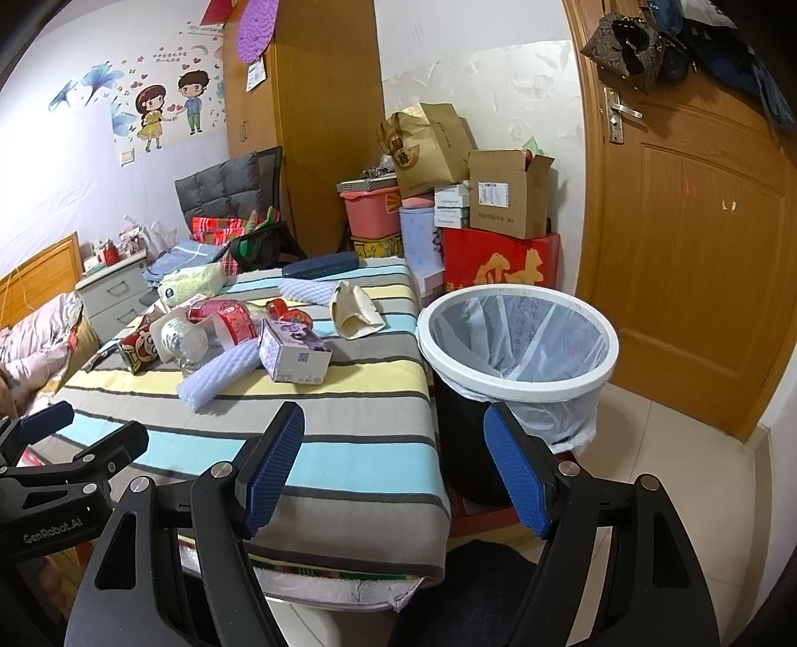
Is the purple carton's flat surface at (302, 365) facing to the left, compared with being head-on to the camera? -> No
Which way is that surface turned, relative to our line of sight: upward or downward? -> Down
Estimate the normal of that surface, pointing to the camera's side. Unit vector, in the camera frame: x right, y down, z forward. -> (0.56, 0.28, -0.78)
